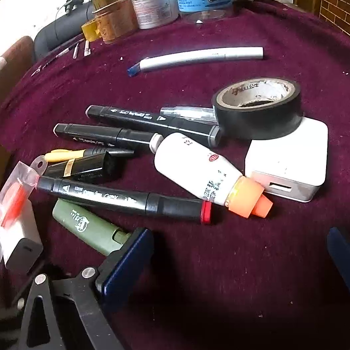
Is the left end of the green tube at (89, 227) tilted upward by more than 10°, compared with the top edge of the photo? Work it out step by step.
Ends: left (56, 202); right (124, 249)
Result: Yes.
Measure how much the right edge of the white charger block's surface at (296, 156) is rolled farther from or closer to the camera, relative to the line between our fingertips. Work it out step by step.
Normal (right, down, forward): x=-0.29, y=-0.50, z=-0.82
Line between the fingertips: x=0.95, y=0.01, z=-0.31
Result: Closer by 2°.
